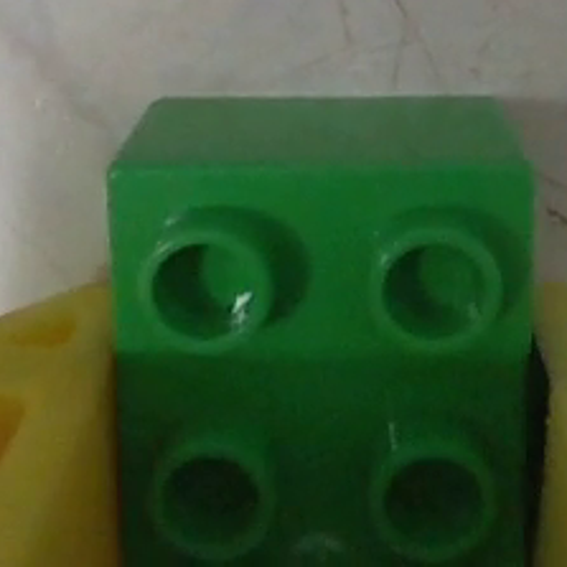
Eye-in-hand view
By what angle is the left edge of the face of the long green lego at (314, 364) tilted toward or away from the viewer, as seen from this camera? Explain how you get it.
Normal (right, down, forward): [-0.04, 0.41, -0.91]
Result: 1° away from the viewer

